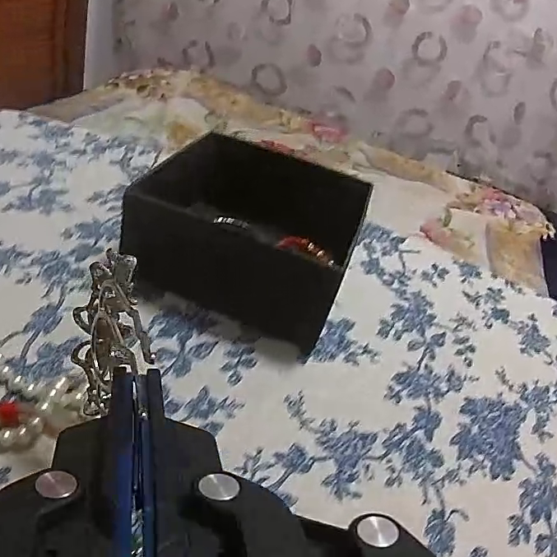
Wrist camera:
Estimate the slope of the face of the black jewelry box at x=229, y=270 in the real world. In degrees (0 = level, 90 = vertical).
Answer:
90°
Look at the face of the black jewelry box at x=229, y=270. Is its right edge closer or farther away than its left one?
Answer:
closer
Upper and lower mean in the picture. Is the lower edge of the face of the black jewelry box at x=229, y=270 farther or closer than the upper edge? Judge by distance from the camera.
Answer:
farther
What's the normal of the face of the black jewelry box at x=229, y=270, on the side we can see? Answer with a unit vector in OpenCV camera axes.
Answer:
[-0.26, 0.51, -0.82]
